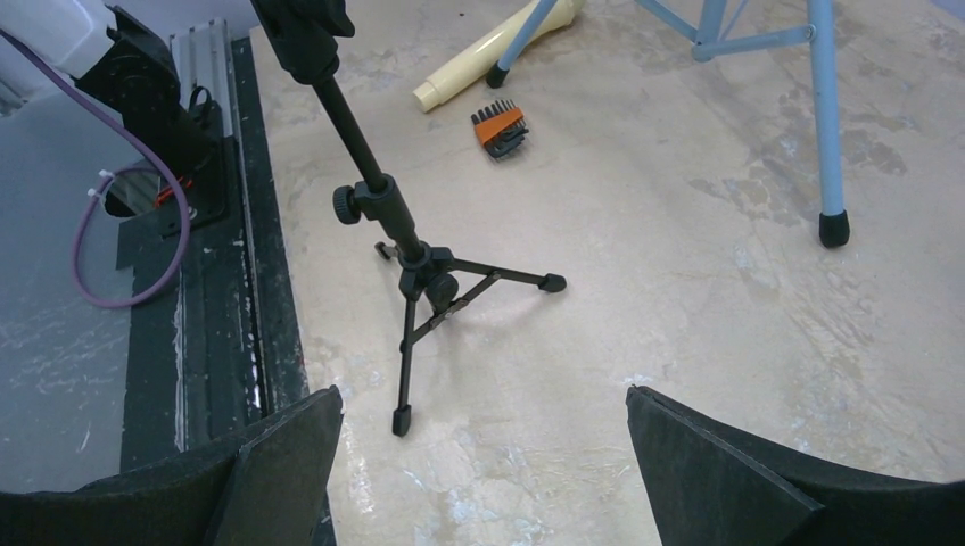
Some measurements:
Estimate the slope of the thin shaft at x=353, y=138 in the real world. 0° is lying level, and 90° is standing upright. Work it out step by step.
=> Ends: lower x=381, y=191; upper x=323, y=80
Axis, upper to lower (right, down, forward): (0.13, 0.44, 0.89)
Up: (-0.16, -0.53, -0.83)
Result: 84°
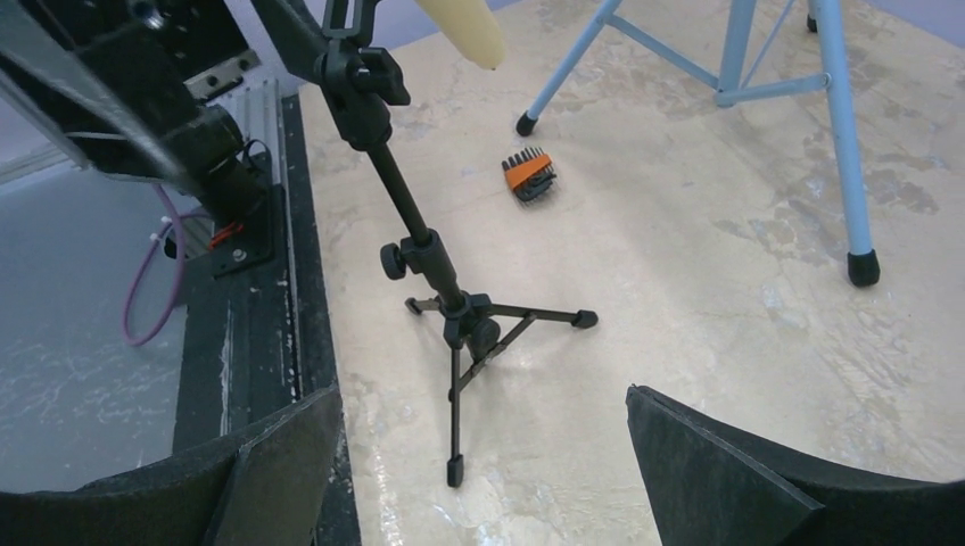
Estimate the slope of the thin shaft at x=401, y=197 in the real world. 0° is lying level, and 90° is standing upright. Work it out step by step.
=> Ends: upper x=375, y=146; lower x=425, y=245
Axis, lower to upper (right, down, forward): (-0.20, -0.54, -0.81)
Up: (-0.22, -0.59, -0.78)
Result: 87°
